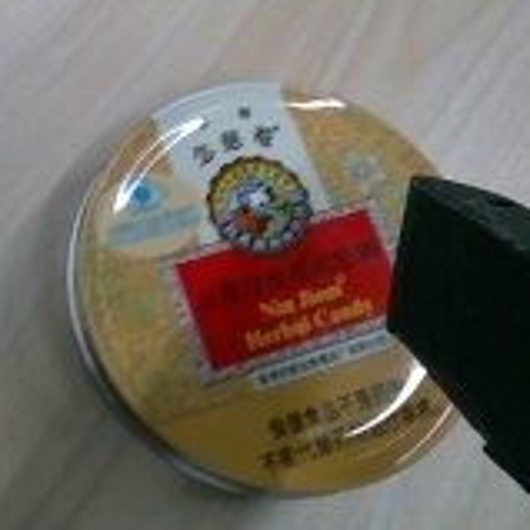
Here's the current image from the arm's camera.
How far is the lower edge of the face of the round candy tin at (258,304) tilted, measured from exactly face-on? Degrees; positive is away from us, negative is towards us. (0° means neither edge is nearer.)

-11

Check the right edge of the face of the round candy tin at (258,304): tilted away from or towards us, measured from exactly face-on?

away from us

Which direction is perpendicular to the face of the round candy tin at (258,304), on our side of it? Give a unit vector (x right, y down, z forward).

x=0.31, y=-0.24, z=-0.92

